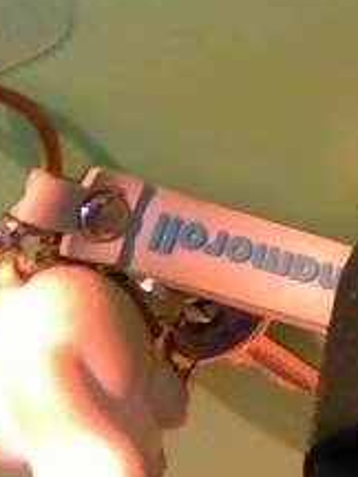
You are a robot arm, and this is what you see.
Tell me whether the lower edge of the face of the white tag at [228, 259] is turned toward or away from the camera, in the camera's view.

Away

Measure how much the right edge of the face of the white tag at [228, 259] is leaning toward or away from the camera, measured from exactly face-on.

Away by 20°

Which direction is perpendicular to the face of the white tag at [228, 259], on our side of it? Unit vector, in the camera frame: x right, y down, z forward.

[0.30, 0.15, -0.94]

